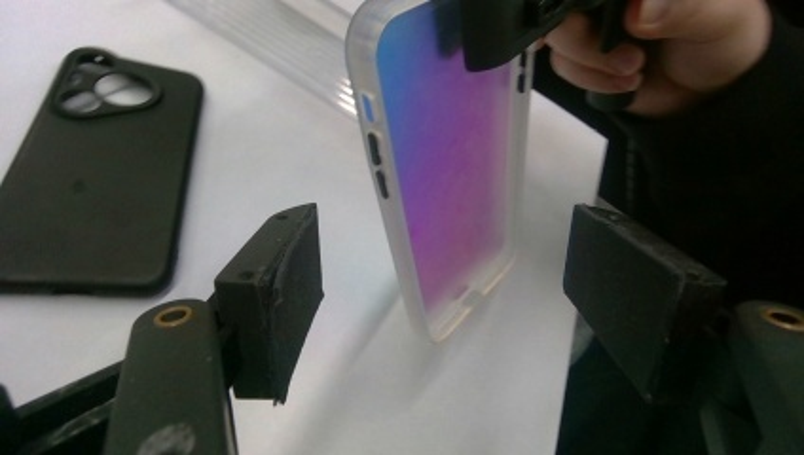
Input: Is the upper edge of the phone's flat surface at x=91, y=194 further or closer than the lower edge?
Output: Further.
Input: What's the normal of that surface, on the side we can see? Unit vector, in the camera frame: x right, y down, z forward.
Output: [0.38, -0.56, -0.74]
